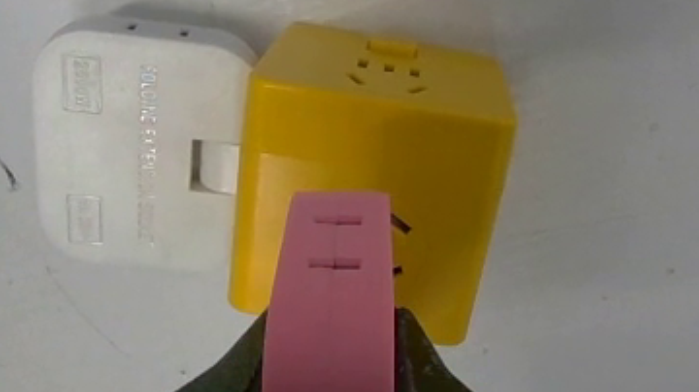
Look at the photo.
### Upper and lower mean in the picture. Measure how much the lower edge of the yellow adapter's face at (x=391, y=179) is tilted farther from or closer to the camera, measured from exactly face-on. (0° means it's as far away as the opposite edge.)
12 degrees farther from the camera.

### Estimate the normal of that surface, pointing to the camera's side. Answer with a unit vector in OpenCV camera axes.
x=-0.02, y=0.23, z=-0.97

